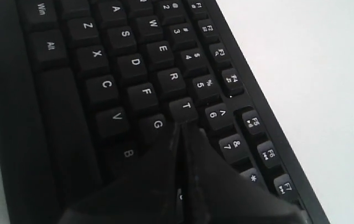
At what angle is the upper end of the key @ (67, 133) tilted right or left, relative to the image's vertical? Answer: 14° left
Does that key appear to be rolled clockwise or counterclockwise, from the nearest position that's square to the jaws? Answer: counterclockwise
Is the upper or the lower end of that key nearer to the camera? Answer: lower
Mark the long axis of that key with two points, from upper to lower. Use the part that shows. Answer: (51, 70) and (83, 199)
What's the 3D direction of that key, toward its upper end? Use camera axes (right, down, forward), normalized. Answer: x=-0.36, y=-0.91, z=0.20
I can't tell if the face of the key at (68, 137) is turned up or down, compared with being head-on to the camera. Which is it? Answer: up
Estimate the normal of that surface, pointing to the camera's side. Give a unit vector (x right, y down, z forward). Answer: x=0.23, y=-0.30, z=-0.93
